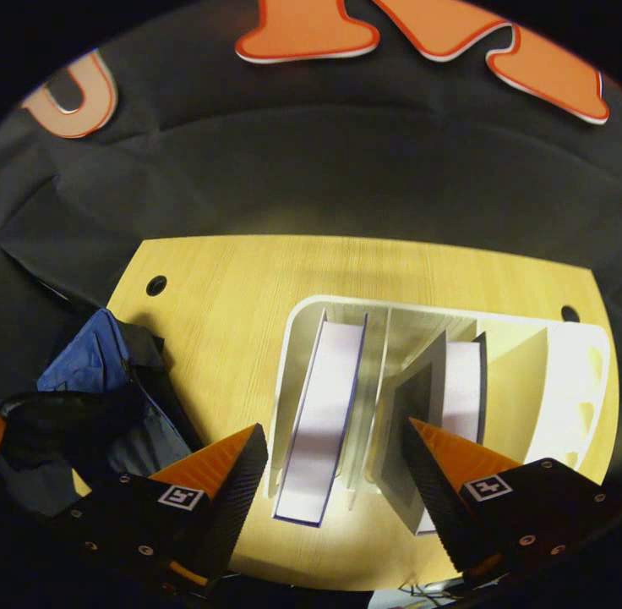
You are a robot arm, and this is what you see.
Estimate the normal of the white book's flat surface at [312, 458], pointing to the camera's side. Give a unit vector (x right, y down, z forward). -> x=-0.16, y=-0.49, z=-0.86
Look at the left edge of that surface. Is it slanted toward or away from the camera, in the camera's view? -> Away
